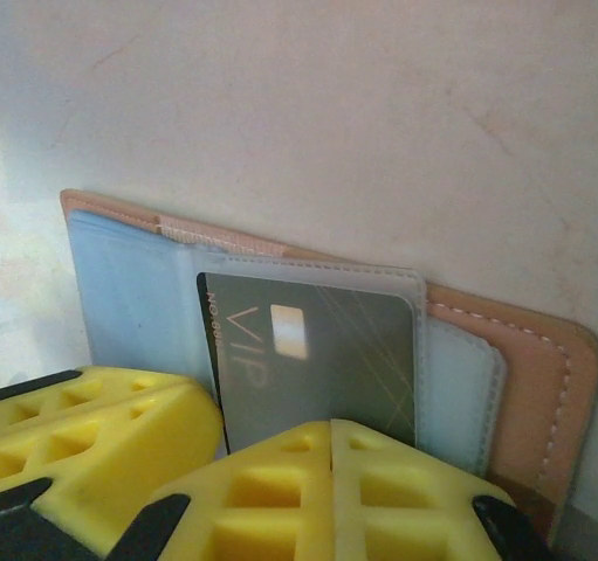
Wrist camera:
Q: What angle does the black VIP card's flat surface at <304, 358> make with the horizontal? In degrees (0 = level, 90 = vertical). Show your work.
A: Normal (right, down, forward): x=-0.64, y=0.25, z=-0.73
Up: x=-0.68, y=0.26, z=-0.68
Result: 4 degrees
